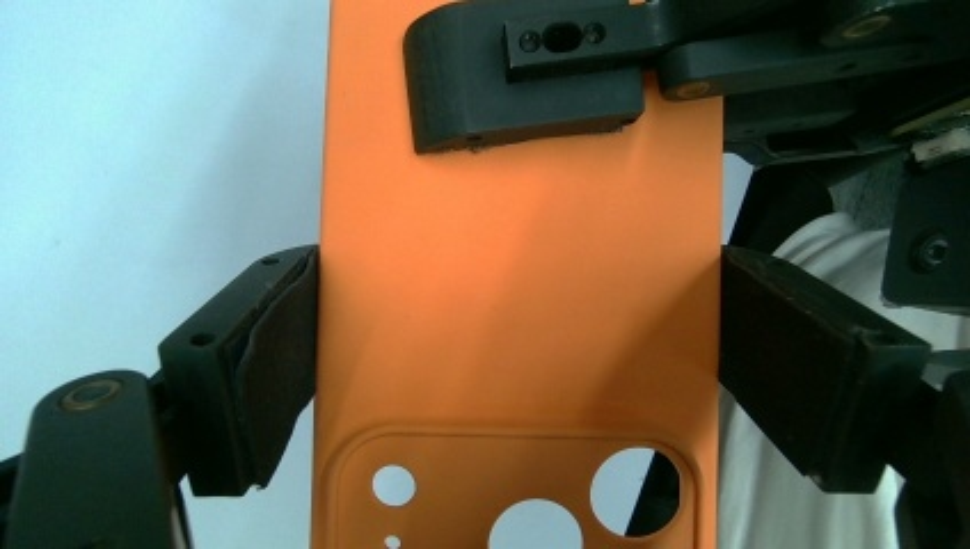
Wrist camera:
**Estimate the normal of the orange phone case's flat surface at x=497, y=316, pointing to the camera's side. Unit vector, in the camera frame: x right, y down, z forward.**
x=-0.01, y=0.06, z=-1.00

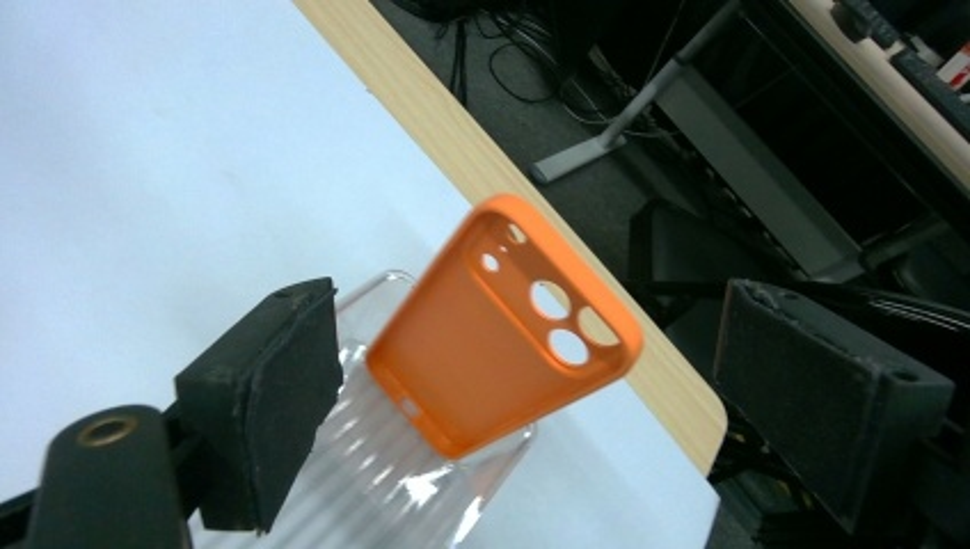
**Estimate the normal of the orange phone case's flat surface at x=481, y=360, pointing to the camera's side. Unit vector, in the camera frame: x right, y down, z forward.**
x=-0.56, y=0.47, z=-0.68

